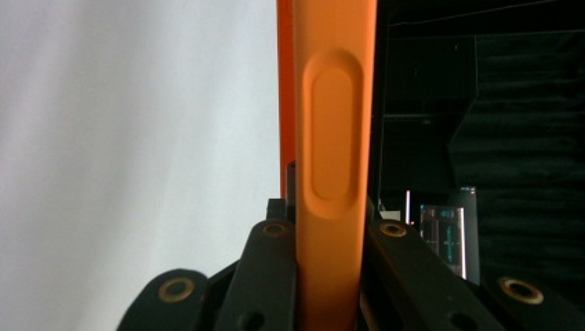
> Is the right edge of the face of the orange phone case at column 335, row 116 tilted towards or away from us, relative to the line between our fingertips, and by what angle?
towards by 2°
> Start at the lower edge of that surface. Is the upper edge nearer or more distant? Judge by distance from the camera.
nearer
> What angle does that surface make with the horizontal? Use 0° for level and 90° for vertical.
73°
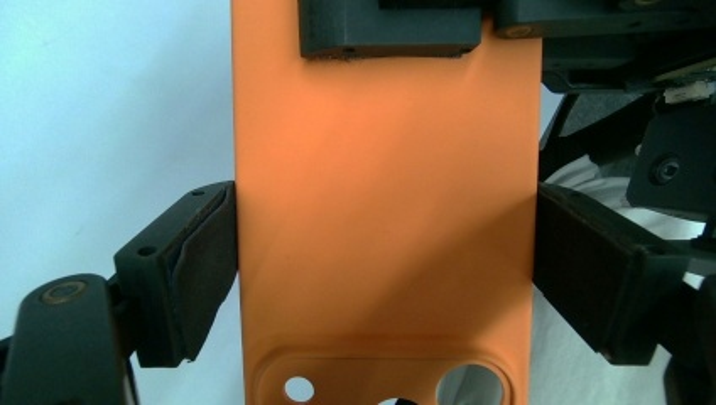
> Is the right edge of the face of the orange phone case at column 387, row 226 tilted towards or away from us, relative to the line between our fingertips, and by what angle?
away by 2°
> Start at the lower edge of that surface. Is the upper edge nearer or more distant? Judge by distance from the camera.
nearer
